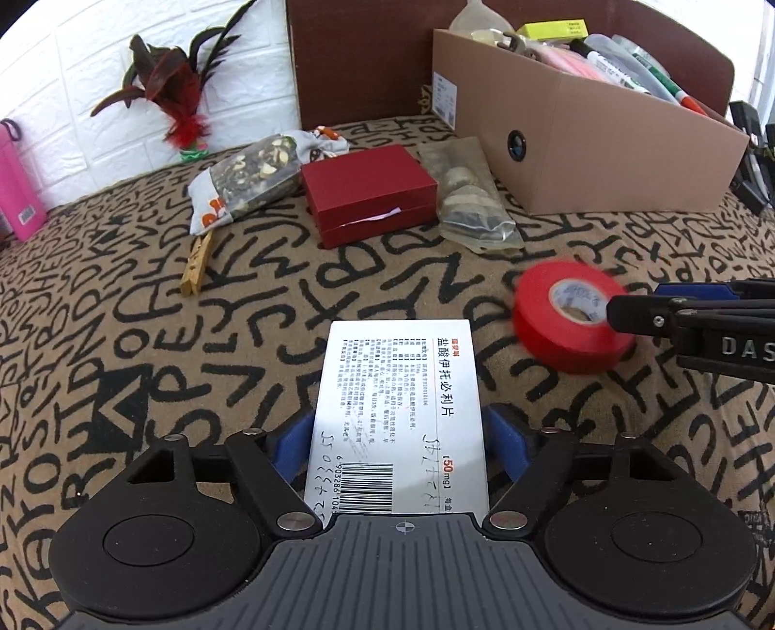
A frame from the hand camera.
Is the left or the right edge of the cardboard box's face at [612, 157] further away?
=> the right edge
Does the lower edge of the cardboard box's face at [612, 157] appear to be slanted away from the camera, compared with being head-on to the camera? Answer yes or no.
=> yes
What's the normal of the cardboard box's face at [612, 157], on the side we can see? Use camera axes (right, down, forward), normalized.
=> x=0.20, y=0.77, z=-0.61
